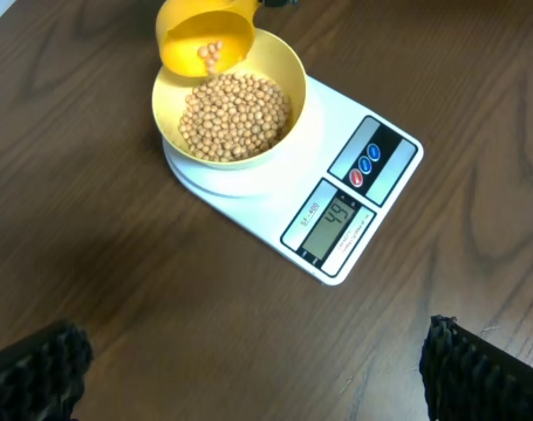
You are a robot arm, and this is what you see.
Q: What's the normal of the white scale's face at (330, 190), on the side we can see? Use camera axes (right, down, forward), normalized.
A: x=0.02, y=-0.25, z=-0.97
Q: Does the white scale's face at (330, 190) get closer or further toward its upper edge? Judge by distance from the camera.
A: Further.
